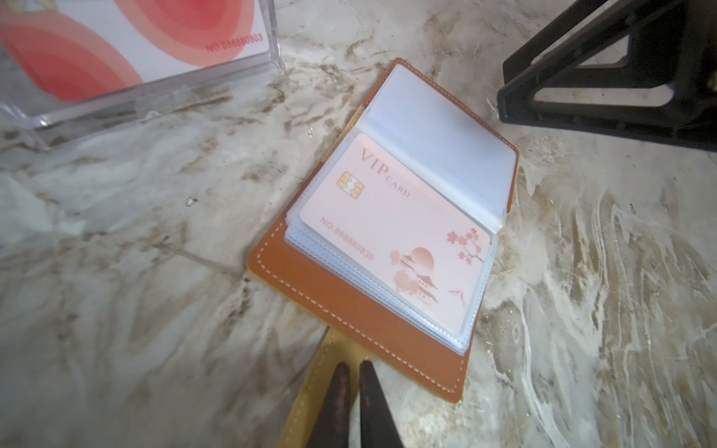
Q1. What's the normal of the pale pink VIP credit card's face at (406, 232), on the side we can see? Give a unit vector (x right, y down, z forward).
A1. [0.30, -0.33, -0.89]

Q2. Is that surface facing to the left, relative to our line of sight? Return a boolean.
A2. false

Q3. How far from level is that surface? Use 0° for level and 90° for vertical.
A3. 2°

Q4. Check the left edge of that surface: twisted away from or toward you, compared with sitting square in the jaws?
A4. toward

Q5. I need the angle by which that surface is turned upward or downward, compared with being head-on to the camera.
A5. up by 20°

